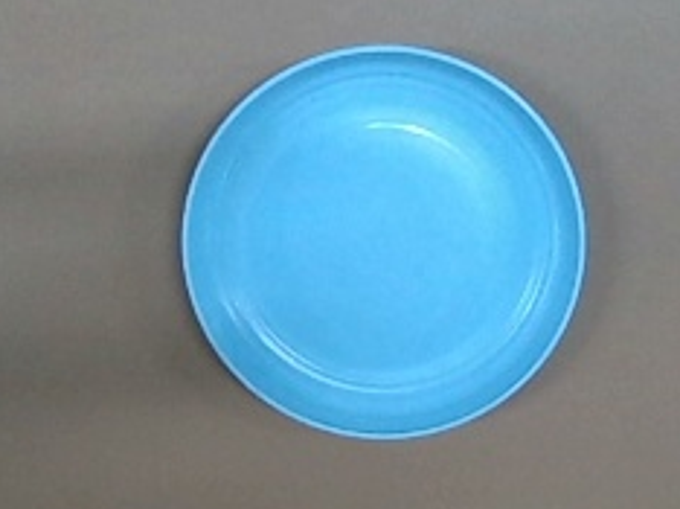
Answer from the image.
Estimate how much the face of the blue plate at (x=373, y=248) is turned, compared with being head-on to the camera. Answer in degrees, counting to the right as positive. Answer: -2
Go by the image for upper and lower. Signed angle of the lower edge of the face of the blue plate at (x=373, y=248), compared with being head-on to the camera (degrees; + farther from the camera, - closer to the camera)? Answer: 12
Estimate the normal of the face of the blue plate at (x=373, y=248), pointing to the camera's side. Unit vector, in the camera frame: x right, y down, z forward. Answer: (-0.06, 0.21, -0.98)
